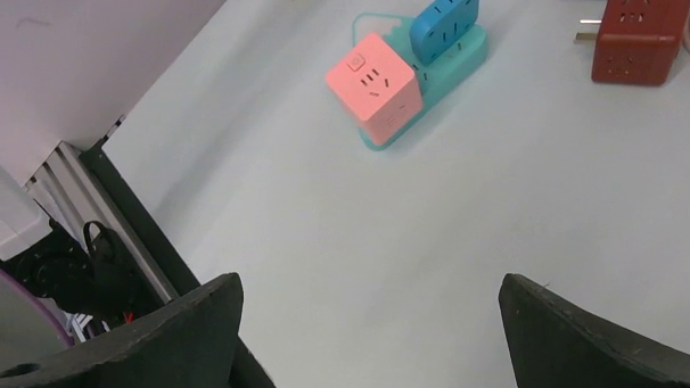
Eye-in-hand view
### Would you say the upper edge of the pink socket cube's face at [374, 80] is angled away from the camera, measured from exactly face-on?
Yes

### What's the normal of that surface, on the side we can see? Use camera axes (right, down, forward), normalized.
(-0.27, -0.24, -0.93)

